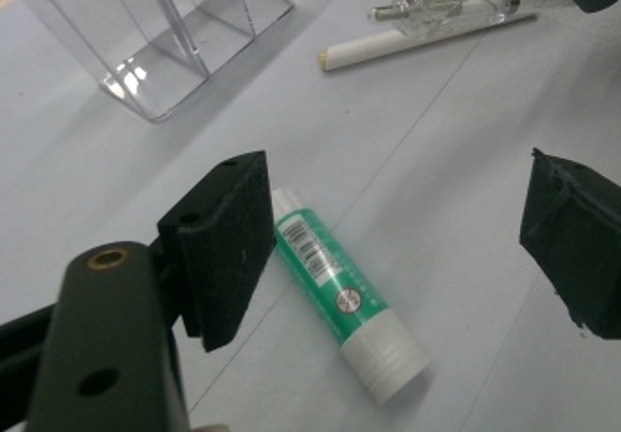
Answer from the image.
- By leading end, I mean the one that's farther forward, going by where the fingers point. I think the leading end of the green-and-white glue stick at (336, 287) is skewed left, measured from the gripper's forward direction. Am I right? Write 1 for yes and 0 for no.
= 1
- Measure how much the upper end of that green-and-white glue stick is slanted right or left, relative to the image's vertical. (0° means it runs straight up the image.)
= 35 degrees left
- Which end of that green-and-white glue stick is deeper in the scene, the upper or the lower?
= upper
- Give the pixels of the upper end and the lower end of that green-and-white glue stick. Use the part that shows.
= (271, 193) and (405, 385)
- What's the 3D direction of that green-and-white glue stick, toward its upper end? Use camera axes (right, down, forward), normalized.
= x=-0.52, y=-0.73, z=0.44
